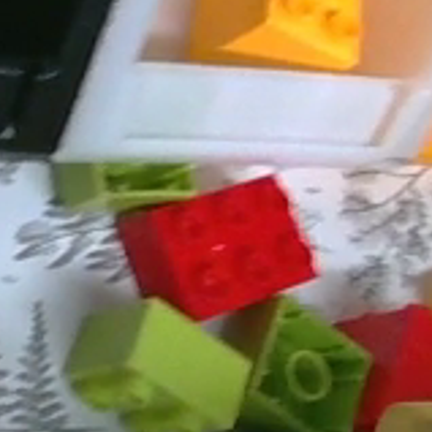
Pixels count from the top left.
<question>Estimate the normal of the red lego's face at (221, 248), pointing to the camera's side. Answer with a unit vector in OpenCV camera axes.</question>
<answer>[0.56, -0.23, -0.79]</answer>
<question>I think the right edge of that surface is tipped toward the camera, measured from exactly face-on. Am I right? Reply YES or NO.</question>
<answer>NO</answer>
